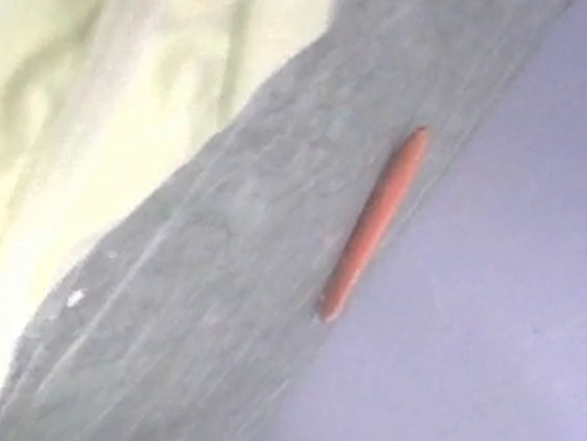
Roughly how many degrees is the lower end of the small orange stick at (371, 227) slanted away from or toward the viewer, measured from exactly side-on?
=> Away by 45 degrees
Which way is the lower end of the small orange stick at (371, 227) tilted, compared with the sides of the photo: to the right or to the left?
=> Left
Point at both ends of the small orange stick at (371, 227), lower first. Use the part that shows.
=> (322, 320) and (424, 126)
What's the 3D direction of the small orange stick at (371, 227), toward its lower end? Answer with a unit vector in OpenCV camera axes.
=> (-0.21, 0.67, 0.71)
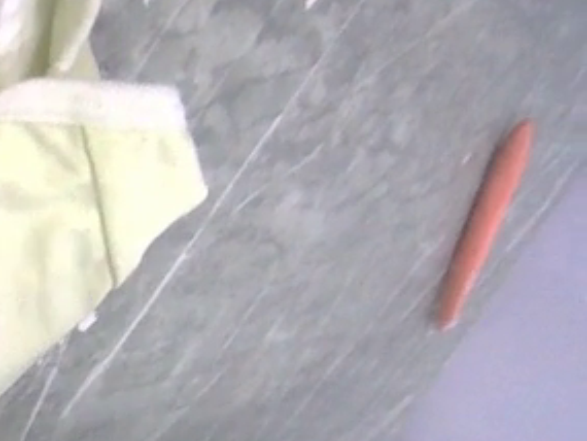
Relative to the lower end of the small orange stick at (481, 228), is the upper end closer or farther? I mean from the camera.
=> Closer
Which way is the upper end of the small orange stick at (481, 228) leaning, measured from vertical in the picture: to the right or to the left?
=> Right
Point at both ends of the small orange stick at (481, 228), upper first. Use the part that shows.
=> (527, 120) and (439, 328)
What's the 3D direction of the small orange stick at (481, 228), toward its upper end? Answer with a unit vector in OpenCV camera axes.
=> (0.07, -0.69, -0.72)
